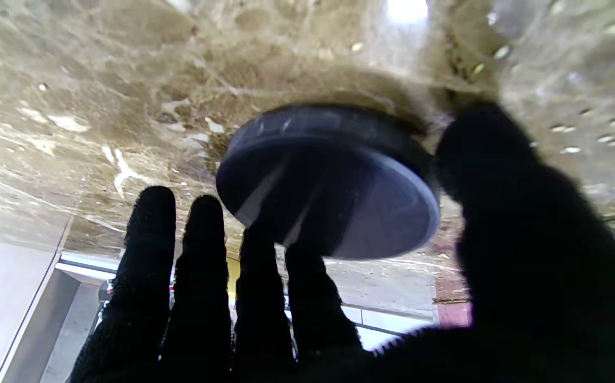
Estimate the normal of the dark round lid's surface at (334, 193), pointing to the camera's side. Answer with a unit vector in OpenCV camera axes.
(-0.15, 0.75, -0.64)
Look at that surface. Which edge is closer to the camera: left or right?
Right
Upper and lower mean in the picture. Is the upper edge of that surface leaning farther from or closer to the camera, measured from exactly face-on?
Closer
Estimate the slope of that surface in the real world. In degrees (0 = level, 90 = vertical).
13 deg
